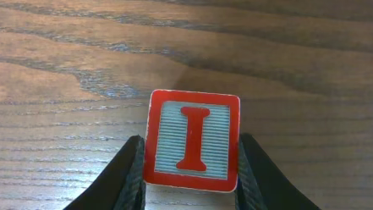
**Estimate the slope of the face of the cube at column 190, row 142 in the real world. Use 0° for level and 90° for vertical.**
5 deg

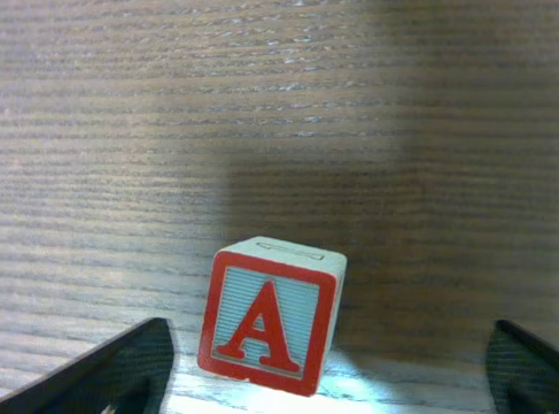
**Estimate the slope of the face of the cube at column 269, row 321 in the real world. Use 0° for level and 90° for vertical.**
1 deg

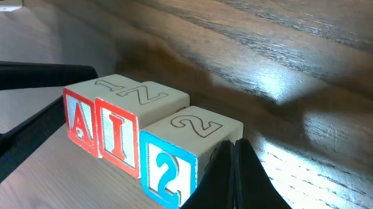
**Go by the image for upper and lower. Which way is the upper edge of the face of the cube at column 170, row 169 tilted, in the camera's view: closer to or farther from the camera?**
Closer to the camera

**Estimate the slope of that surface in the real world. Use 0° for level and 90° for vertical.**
1 deg

